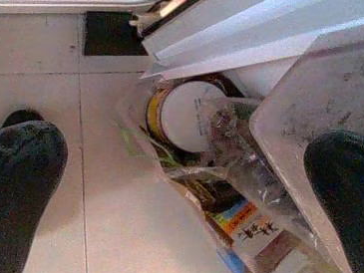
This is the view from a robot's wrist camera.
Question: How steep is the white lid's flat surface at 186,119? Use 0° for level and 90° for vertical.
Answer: 28°

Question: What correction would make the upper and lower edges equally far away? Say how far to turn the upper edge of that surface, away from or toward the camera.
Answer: turn it away from the camera by 2°

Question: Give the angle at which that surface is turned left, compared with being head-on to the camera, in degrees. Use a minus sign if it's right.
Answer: 9

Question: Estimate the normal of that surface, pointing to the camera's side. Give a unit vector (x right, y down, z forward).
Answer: x=-0.18, y=0.08, z=-0.98

